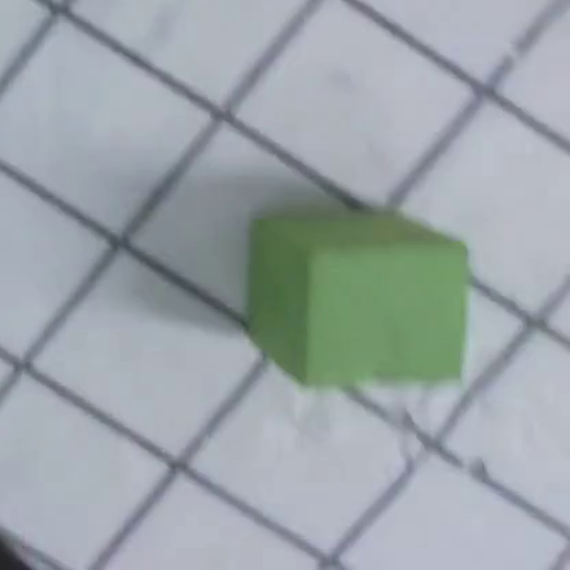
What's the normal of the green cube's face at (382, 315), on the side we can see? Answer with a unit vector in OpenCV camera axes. (0.35, 0.29, -0.89)
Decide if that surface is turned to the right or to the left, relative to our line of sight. to the right
